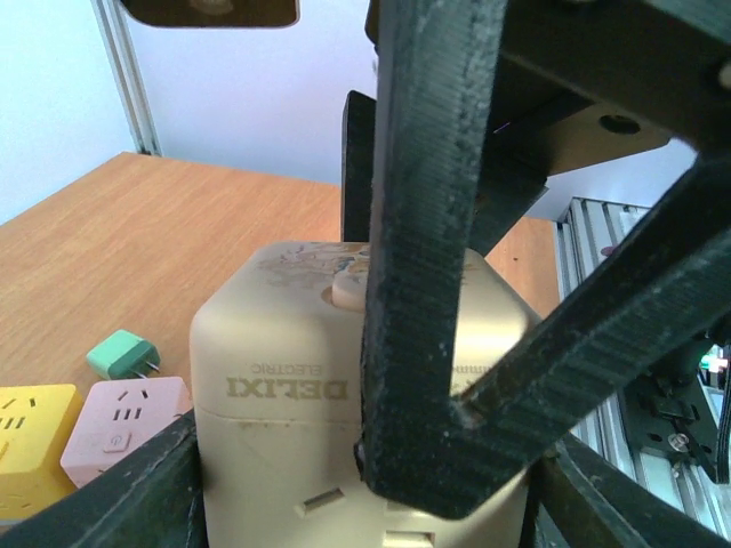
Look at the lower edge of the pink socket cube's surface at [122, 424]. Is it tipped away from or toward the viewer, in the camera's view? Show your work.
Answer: Normal (right, down, forward): (0.01, -0.77, -0.63)
Result: toward
